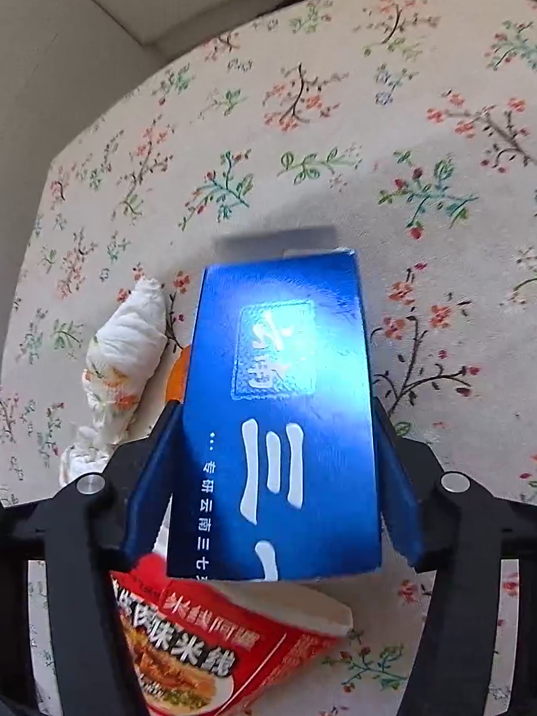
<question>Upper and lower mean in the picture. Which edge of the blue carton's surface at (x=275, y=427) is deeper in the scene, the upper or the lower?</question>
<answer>Upper</answer>
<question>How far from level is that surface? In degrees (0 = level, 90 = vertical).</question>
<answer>26°</answer>
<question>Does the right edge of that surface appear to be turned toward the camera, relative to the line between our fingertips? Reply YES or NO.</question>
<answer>YES</answer>
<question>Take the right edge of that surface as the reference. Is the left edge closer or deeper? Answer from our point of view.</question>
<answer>Deeper</answer>
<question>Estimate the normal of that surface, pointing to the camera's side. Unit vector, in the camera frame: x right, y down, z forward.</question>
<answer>(-0.19, -0.50, -0.84)</answer>
